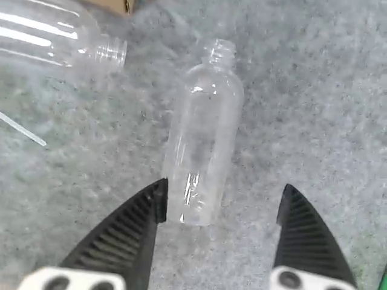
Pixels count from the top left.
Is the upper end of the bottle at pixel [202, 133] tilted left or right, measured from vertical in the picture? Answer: Right.
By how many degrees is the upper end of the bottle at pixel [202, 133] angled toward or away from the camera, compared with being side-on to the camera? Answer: 8° toward the camera.
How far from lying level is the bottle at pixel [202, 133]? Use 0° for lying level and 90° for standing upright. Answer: 0°.
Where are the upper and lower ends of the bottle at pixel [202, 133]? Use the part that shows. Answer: [218, 39] and [186, 223]
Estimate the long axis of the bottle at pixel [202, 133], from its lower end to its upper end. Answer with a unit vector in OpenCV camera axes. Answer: [0.16, -0.97, -0.18]
